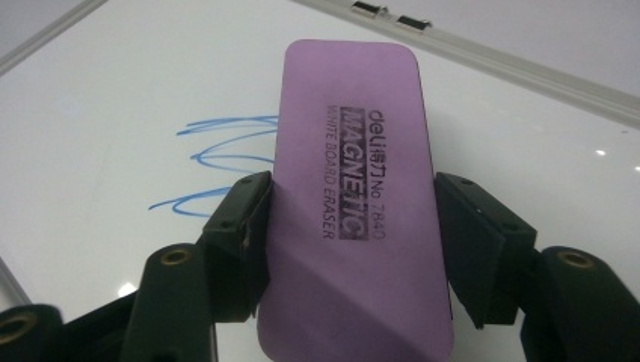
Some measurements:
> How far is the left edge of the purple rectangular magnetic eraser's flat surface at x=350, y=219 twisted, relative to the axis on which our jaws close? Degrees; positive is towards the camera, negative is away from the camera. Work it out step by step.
Normal (right, down, forward): (-0.06, -0.34, -0.94)
Line between the fingertips: (1.00, 0.01, 0.01)
Result: -4
